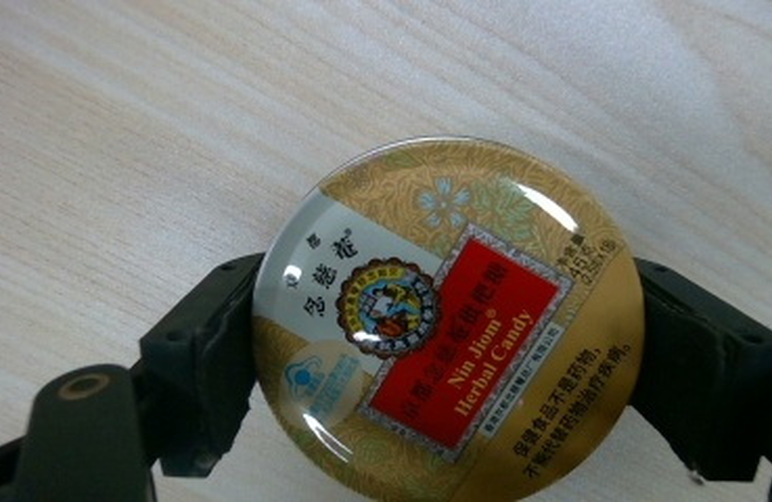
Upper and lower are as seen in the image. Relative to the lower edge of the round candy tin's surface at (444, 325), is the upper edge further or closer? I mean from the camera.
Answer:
Closer.
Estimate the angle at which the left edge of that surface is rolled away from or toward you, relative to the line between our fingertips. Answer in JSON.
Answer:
{"direction": "away", "degrees": 2}
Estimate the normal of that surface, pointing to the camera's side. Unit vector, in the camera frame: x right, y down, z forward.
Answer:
x=-0.06, y=0.17, z=-0.98
